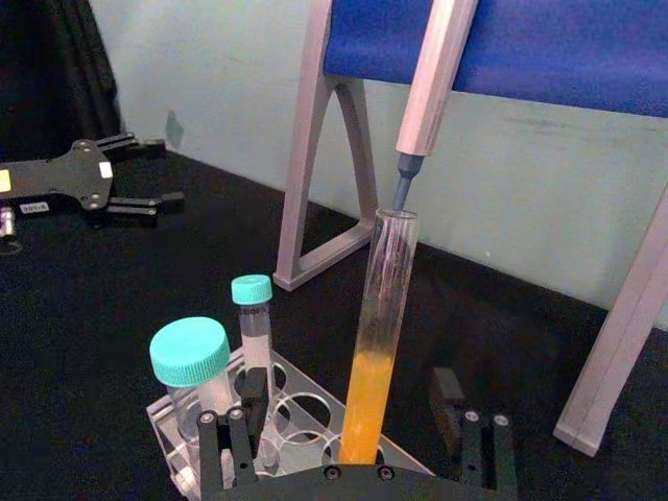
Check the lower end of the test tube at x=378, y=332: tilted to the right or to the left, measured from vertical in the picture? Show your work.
Ends: lower x=354, y=465; upper x=400, y=211
Result: Left.
